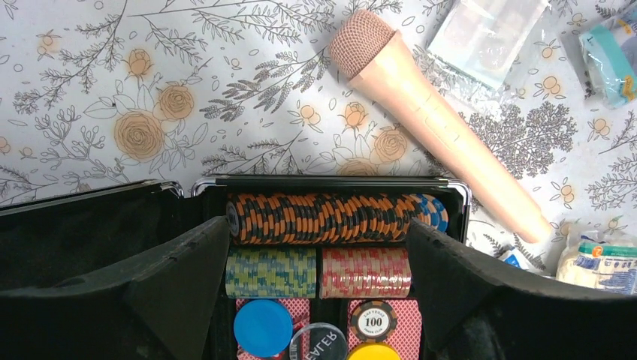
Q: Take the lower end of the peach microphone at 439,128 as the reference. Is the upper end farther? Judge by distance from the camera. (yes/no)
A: No
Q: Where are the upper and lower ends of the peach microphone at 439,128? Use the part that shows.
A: 342,26 and 544,241
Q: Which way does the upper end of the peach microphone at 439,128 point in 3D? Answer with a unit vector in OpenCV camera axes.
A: [-0.73, -0.63, -0.25]
